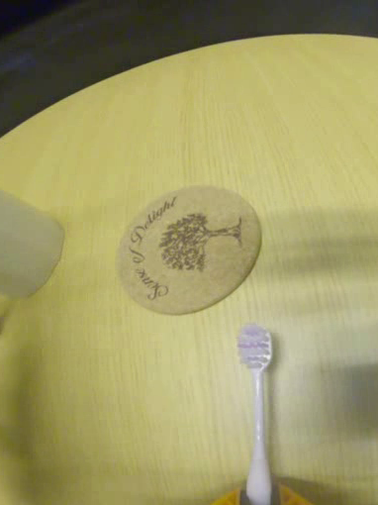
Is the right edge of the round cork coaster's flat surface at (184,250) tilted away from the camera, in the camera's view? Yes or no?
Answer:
No.
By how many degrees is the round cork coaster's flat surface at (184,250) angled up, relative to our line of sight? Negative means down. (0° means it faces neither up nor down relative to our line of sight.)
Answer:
30
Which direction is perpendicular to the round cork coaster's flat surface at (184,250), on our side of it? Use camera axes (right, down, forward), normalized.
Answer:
(-0.38, -0.46, -0.80)
